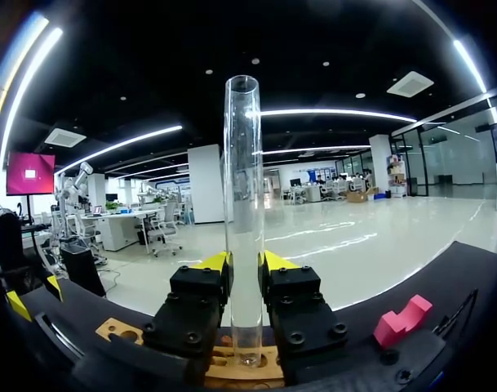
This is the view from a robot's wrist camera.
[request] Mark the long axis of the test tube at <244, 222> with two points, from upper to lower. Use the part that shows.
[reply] <243, 75> and <248, 366>
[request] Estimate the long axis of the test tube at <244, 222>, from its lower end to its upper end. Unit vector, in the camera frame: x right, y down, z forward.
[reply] (-0.02, -1.00, 0.02)
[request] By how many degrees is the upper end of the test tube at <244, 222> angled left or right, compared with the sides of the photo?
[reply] 1 degree left
